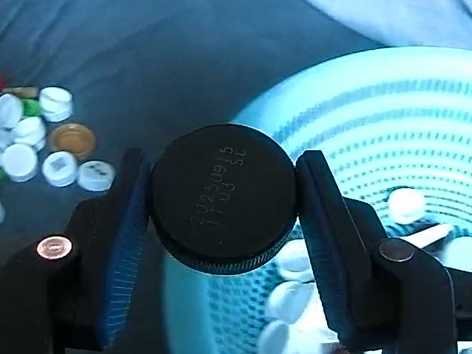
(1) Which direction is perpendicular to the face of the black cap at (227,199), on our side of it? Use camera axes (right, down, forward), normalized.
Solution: x=-0.07, y=-0.42, z=-0.91
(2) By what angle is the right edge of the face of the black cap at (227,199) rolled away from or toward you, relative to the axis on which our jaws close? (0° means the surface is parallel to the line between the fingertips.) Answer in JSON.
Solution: {"direction": "toward", "degrees": 6}
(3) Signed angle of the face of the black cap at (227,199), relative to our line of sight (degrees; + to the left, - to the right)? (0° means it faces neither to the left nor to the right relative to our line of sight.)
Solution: 5
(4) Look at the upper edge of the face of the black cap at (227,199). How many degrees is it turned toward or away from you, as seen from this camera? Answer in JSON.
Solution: {"direction": "away", "degrees": 22}
